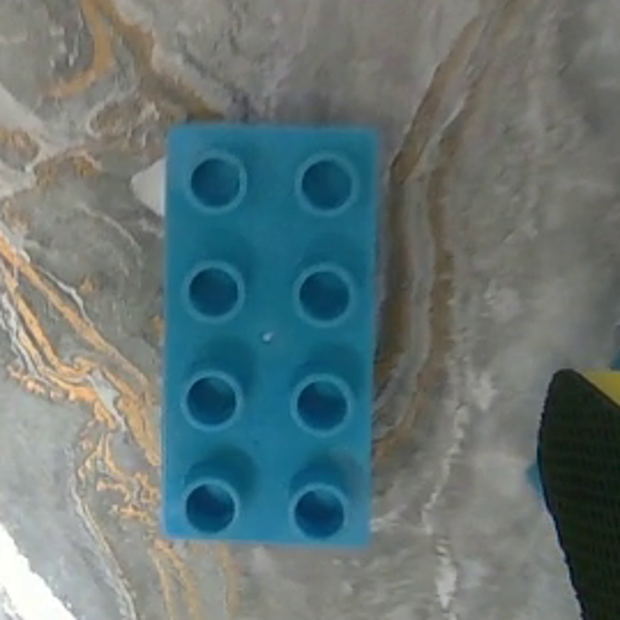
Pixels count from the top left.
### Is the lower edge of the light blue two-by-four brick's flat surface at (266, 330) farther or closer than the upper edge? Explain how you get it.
Normal (right, down, forward): x=0.05, y=0.26, z=-0.96
Result: farther

